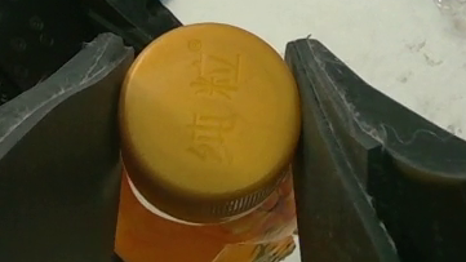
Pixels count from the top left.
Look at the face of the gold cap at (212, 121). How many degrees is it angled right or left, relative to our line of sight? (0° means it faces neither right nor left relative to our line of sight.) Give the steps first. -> Normal (right, down, forward): [0.05, -0.27, -0.96]
Result: 1° right.
